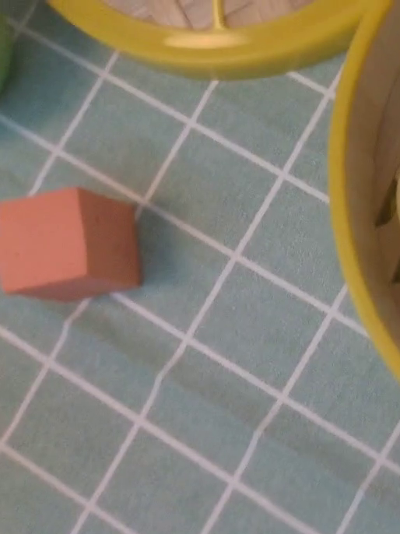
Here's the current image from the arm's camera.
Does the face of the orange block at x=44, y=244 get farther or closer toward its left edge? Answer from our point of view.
farther

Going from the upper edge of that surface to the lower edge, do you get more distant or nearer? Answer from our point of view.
nearer

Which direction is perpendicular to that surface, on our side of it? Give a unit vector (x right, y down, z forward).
(-0.50, -0.18, -0.85)

